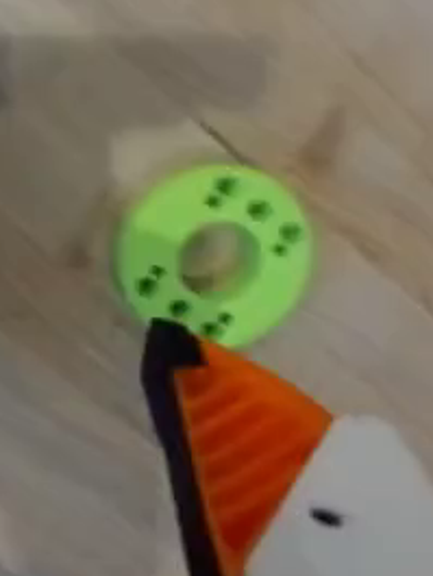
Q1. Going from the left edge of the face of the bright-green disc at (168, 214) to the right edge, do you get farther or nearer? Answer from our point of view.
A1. Farther

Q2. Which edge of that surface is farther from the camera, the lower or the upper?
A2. Lower

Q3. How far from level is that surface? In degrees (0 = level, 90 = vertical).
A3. 0 degrees

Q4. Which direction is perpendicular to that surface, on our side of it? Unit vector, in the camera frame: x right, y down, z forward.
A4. (0.30, 0.23, -0.93)

